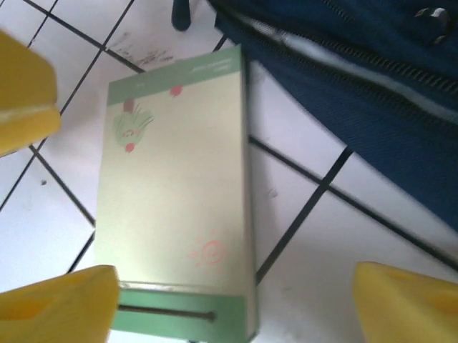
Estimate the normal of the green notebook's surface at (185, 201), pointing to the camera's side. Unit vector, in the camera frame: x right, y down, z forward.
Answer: (-0.40, -0.22, -0.89)
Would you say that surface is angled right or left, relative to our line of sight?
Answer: Left.
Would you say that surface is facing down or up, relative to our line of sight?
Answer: Up.
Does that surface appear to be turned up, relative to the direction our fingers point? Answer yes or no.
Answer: Yes.
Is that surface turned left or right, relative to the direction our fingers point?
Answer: Left.
